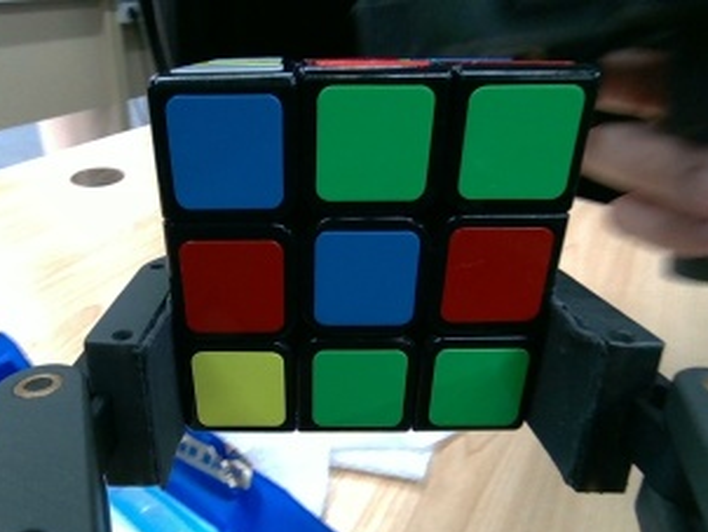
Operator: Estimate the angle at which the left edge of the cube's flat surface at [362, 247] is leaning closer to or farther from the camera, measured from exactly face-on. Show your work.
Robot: Normal (right, down, forward): x=0.11, y=0.36, z=-0.93
Result: Closer by 8°
